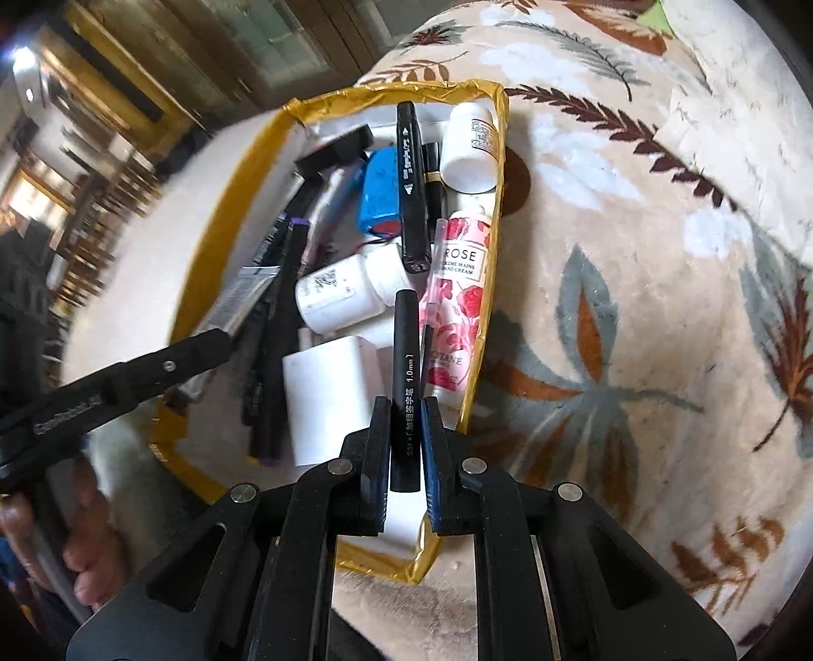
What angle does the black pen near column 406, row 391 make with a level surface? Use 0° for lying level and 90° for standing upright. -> 2°
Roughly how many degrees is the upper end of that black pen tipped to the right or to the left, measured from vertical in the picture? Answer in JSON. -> {"direction": "right", "degrees": 1}
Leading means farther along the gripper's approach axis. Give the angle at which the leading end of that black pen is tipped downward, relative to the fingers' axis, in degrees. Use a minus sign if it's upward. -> -55
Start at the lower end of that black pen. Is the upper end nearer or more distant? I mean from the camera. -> more distant
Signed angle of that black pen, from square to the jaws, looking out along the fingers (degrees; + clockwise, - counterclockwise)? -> 1
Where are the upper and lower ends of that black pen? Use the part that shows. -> column 407, row 289 and column 405, row 492
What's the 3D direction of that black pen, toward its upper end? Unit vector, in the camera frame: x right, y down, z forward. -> [0.01, -0.94, 0.35]
